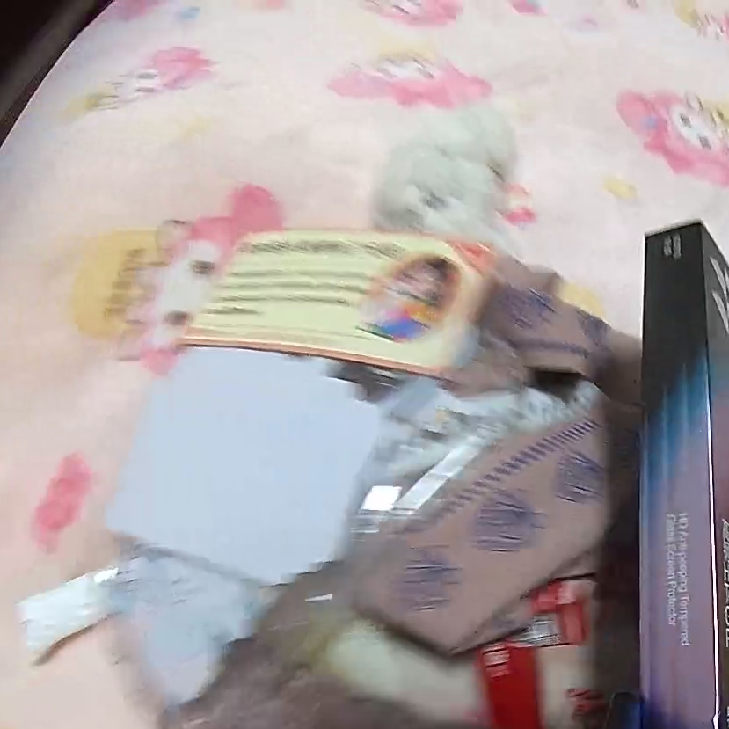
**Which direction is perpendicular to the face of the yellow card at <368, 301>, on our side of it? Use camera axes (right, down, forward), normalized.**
[-0.22, -0.55, -0.80]

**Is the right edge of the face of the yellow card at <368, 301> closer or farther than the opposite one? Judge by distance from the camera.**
closer

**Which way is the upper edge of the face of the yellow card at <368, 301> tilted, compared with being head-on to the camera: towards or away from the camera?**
away

